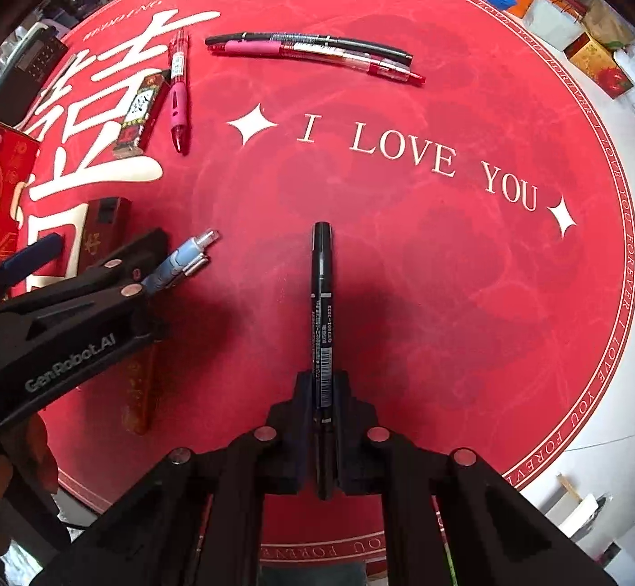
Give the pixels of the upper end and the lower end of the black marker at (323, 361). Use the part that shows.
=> (321, 222) and (325, 499)
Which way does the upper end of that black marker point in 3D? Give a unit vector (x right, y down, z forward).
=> (-0.01, -0.98, 0.18)
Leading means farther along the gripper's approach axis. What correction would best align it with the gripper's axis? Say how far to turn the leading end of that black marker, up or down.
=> turn it down by 68°
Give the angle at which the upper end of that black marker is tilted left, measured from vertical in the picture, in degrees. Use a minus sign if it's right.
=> 1
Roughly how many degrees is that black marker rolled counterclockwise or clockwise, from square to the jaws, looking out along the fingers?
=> counterclockwise by 1°
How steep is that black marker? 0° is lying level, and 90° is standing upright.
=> 12°
